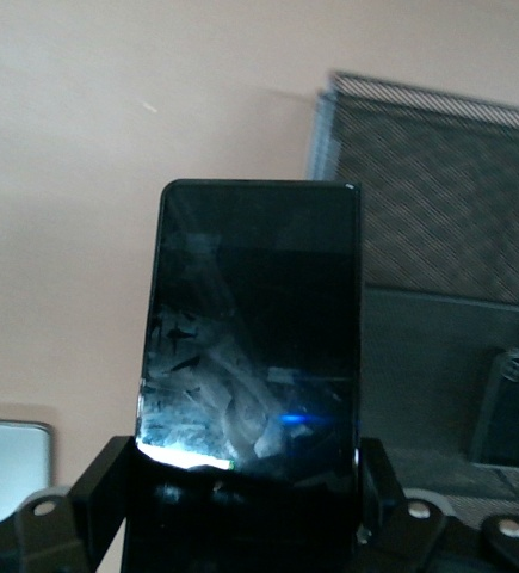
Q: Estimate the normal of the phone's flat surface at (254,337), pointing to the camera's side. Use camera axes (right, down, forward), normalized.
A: [-0.12, -0.17, -0.98]
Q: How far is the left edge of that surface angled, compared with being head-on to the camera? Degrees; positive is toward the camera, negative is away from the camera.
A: -8
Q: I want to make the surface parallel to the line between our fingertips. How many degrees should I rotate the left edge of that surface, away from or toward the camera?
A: turn it 5 degrees toward the camera
